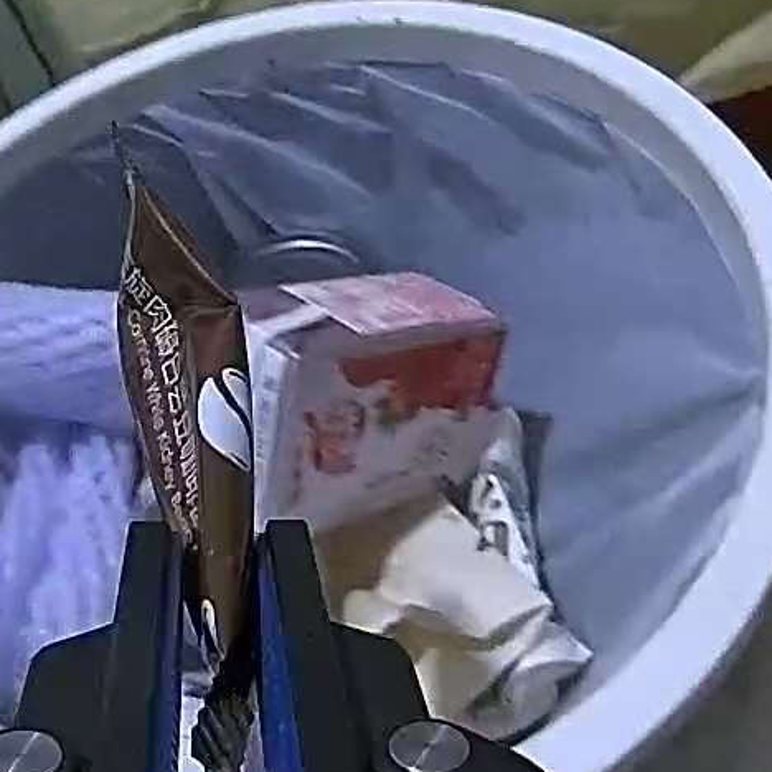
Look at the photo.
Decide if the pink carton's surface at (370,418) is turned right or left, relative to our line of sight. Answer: Right
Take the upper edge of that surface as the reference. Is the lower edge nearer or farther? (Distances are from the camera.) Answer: Farther
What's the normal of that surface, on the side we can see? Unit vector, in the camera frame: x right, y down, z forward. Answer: (0.63, 0.37, -0.68)
